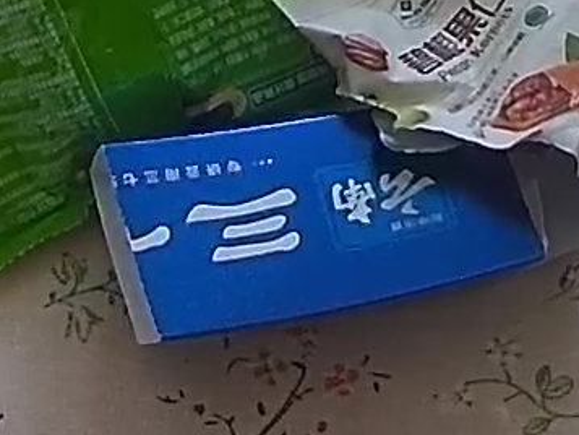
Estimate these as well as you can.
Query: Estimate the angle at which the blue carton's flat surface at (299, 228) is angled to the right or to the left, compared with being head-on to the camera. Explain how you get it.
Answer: Normal (right, down, forward): (0.14, -0.32, -0.94)
Result: right by 9 degrees
